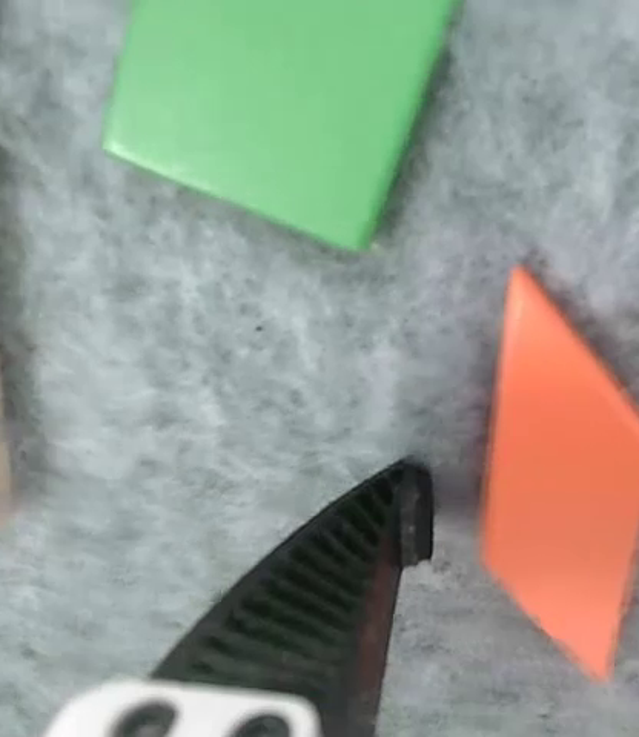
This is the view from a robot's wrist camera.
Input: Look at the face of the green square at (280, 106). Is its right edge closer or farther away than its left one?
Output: closer
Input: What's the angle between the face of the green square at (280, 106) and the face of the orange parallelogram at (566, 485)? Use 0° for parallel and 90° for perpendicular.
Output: 6 deg
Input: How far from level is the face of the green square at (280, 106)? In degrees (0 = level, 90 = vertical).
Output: 3 deg
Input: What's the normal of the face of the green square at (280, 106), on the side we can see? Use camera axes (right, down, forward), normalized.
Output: (-0.20, 0.38, -0.90)
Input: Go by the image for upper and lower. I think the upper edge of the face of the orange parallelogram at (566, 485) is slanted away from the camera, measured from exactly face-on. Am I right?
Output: no
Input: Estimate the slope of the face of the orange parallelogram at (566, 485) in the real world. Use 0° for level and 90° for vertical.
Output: 4 deg
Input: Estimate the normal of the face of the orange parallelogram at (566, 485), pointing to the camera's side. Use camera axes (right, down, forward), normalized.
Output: (-0.29, 0.41, -0.86)
